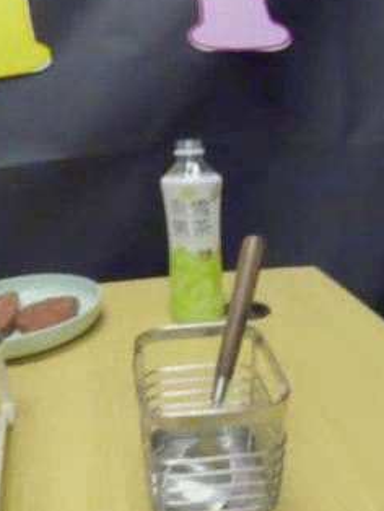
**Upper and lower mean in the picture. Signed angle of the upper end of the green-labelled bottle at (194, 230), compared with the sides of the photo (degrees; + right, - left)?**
-2

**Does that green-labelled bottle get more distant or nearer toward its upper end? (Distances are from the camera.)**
Nearer.

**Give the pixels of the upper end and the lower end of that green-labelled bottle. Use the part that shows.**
(189, 139) and (197, 322)

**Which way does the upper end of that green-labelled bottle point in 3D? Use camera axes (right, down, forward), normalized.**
(-0.03, -0.98, -0.21)

